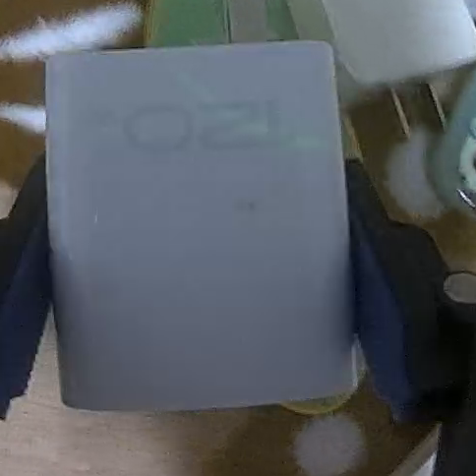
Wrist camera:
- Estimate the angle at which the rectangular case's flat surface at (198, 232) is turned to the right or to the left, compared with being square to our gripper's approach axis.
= Left by 1°.
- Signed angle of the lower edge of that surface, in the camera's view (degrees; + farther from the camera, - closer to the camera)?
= 5
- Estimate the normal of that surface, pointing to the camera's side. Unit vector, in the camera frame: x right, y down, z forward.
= x=0.05, y=0.10, z=-0.99
